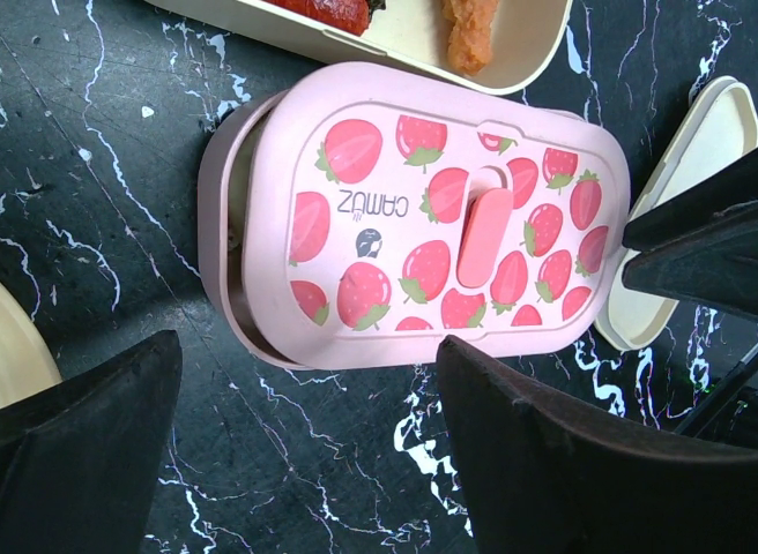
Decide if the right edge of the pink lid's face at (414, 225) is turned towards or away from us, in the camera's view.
away
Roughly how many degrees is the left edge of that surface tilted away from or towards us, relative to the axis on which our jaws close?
towards by 26°
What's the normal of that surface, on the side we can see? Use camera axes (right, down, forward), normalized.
(0.55, 0.22, -0.81)
